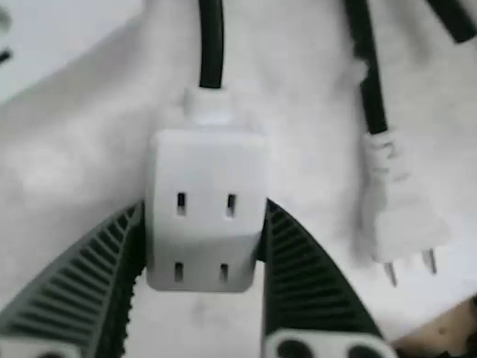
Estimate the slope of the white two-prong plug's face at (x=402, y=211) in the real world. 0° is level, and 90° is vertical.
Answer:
8°.
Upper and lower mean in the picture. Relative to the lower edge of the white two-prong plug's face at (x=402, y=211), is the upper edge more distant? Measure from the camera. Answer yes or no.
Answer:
No.
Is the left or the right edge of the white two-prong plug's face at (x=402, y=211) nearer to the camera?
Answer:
Left.
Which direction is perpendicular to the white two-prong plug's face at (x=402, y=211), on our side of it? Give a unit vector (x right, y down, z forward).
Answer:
x=0.16, y=0.39, z=-0.91
